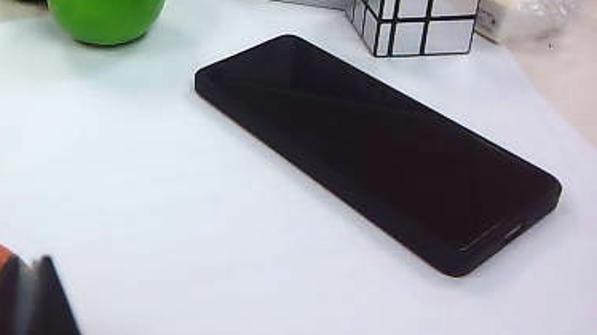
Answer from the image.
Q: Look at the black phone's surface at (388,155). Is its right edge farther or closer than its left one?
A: Farther.
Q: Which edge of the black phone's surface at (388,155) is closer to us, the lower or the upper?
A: Lower.
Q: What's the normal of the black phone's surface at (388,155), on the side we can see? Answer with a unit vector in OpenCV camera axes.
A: [0.08, -0.76, -0.64]
